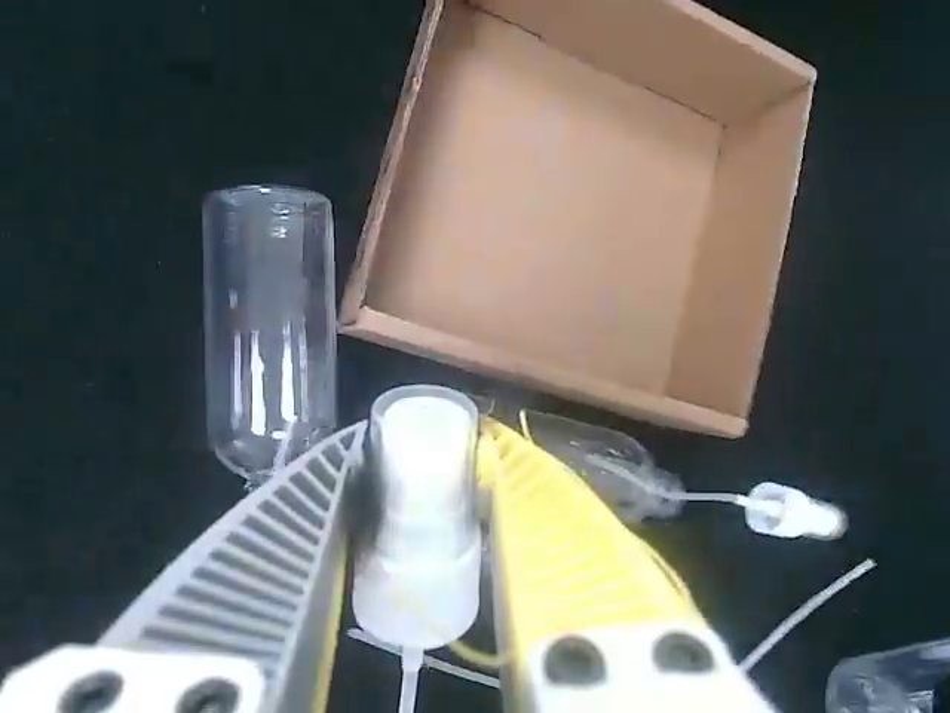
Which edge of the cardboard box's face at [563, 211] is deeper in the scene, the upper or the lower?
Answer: the upper edge
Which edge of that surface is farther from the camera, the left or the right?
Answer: the right edge
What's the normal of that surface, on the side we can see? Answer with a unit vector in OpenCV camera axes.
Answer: (0.29, -0.08, -0.95)
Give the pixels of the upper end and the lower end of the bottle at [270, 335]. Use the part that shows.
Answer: [272, 185] and [266, 484]
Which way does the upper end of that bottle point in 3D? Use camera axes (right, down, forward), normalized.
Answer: (0.01, -1.00, 0.01)
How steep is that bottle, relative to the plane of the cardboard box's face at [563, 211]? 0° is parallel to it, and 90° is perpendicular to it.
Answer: 4 deg
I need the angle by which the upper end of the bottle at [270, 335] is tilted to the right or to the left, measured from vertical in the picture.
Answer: to the right by 1 deg
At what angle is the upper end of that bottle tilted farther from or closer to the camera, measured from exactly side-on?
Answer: farther from the camera by 2 deg
